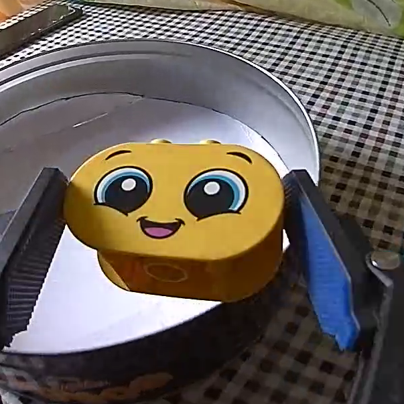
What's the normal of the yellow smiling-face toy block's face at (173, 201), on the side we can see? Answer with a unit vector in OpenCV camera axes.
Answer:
(-0.11, -0.54, -0.83)
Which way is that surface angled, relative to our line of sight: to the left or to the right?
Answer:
Left.
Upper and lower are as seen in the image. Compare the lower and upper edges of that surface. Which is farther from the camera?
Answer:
Upper.
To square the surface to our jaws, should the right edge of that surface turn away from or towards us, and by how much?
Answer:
Turn it 10 degrees away from us.
